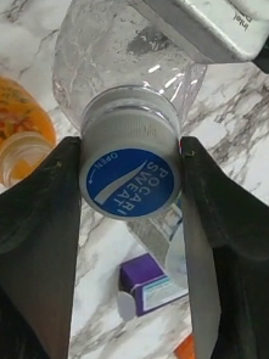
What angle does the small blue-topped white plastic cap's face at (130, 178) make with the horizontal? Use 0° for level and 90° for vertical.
28 degrees
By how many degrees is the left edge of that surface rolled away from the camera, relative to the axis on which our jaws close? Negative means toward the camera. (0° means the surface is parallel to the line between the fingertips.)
-2
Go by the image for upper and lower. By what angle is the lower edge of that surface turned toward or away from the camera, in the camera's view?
away by 35 degrees
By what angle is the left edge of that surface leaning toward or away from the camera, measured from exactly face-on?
0 degrees
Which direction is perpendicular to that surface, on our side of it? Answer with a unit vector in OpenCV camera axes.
(0.00, 0.58, -0.81)
